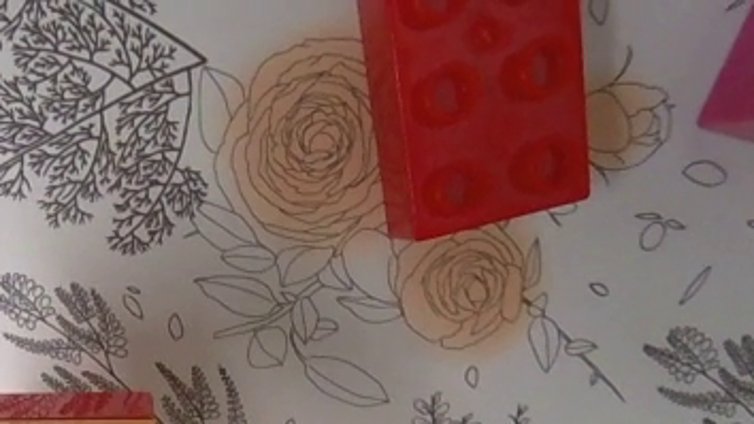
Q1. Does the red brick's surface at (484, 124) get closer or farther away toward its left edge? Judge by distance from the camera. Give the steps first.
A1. Normal (right, down, forward): (0.24, 0.04, -0.97)
Result: closer

